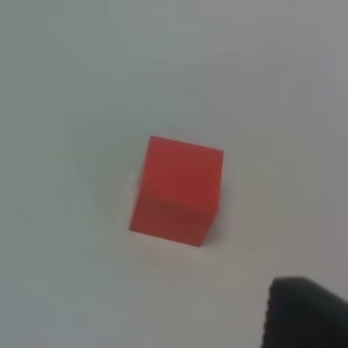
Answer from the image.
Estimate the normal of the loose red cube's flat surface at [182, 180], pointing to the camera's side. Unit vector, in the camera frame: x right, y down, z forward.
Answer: (0.22, -0.56, -0.80)
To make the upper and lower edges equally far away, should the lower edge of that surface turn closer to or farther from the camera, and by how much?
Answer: Turn it 34 degrees farther from the camera.
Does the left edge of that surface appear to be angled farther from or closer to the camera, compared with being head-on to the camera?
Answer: Closer to the camera.
